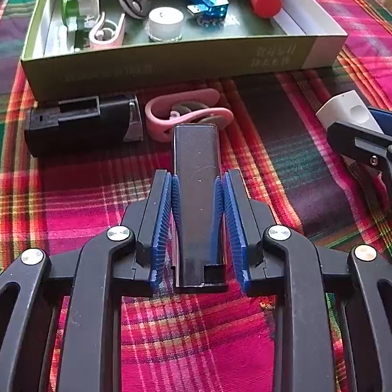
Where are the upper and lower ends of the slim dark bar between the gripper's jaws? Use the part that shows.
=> (196, 122) and (200, 292)
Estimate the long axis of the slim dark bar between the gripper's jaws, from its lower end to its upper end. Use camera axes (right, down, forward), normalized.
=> (-0.02, -0.95, 0.32)
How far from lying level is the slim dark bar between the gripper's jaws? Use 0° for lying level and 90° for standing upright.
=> 4 deg
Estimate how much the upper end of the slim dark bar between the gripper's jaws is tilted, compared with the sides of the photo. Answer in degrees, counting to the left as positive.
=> 1
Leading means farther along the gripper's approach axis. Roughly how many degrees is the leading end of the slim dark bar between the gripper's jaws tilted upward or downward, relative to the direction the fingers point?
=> up by 38 deg
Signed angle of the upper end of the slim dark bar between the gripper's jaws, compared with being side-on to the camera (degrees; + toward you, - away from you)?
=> -18
